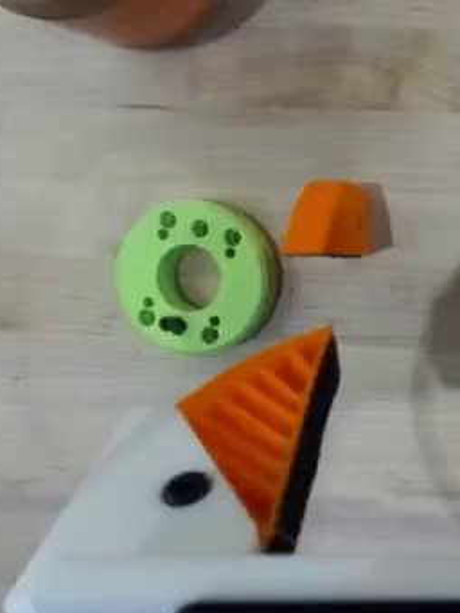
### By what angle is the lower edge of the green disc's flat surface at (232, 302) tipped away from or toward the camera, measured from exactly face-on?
away from the camera by 4 degrees

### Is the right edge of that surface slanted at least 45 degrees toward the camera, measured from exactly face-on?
no

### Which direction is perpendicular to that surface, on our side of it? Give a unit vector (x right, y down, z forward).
(-0.42, 0.07, -0.90)

